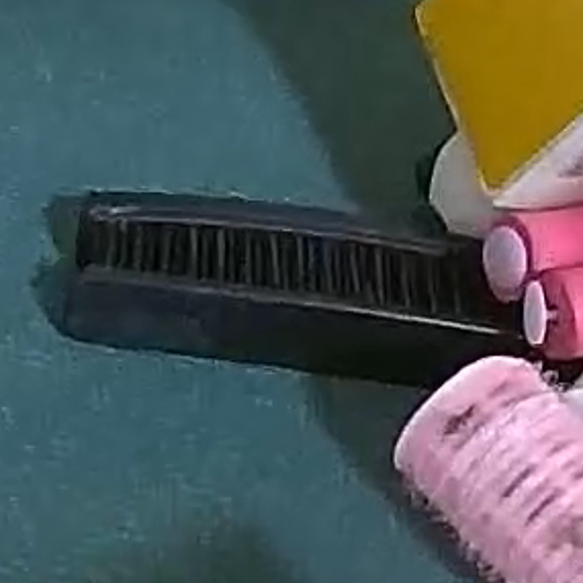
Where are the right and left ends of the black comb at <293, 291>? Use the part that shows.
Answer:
<525, 326> and <61, 259>
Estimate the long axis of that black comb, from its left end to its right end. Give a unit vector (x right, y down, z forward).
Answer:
(0.99, 0.14, 0.05)
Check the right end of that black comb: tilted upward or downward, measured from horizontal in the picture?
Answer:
down
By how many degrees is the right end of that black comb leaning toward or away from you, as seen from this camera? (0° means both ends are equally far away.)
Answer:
away by 3°
